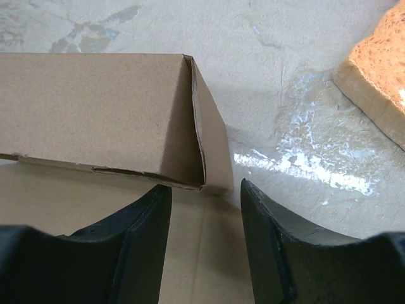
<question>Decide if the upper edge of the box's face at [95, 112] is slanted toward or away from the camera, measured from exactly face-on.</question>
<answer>away from the camera</answer>
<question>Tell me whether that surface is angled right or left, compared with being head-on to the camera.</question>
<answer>left</answer>
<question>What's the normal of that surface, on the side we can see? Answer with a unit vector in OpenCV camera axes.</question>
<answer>x=-0.21, y=-0.28, z=-0.94</answer>
